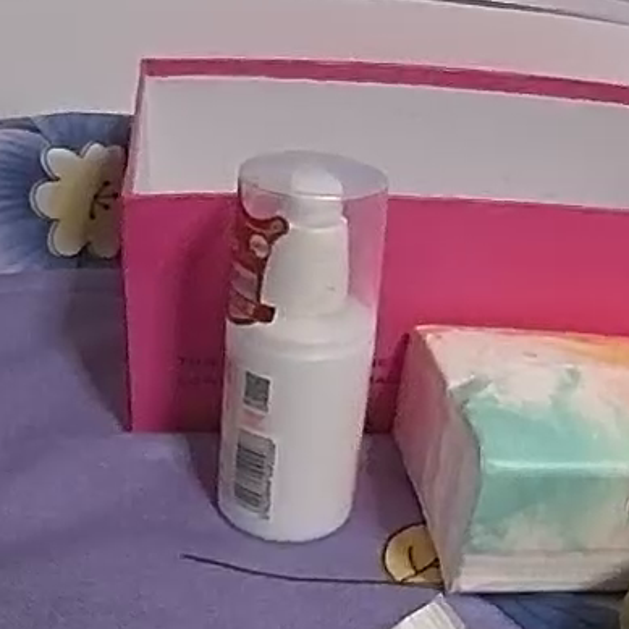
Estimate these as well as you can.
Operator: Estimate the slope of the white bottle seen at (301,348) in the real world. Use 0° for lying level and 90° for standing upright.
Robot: 85°
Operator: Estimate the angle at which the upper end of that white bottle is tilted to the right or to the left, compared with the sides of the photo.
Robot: 6° right
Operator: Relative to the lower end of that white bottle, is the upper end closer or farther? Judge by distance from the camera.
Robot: Closer
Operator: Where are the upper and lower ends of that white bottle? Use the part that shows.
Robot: (319,154) and (282,542)
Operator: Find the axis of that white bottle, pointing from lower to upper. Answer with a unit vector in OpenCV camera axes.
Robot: x=0.10, y=-0.93, z=-0.36
